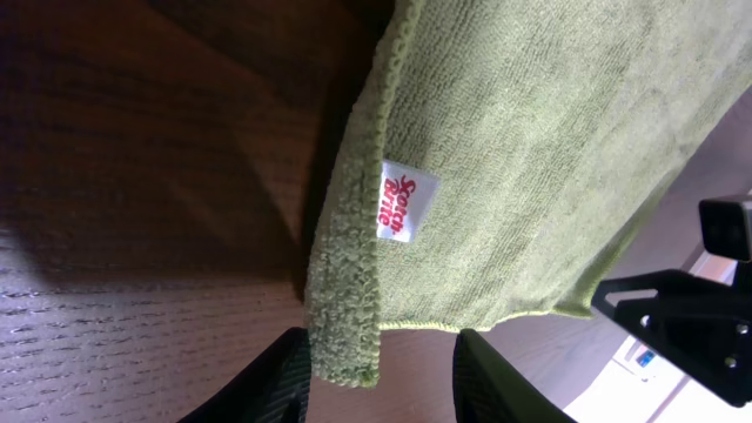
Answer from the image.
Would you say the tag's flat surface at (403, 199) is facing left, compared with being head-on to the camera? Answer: No.
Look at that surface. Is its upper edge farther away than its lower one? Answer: No.
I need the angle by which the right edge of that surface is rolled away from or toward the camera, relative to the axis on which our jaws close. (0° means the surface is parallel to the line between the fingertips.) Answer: 44 degrees away.
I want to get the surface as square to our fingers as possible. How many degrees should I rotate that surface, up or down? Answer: Turn it 10 degrees up.
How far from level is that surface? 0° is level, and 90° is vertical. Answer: 8 degrees.
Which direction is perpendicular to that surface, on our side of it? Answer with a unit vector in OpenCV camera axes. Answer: [0.69, 0.43, -0.58]
